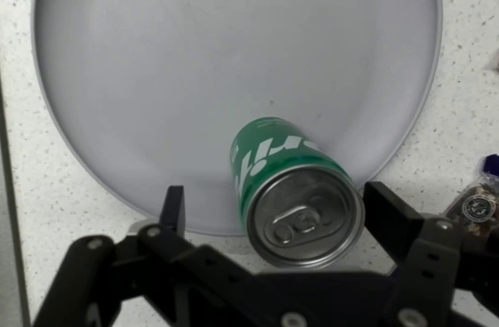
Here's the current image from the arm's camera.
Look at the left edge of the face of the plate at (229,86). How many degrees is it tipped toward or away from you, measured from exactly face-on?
3 degrees toward
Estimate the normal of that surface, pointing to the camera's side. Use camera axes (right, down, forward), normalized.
x=0.12, y=0.23, z=-0.97
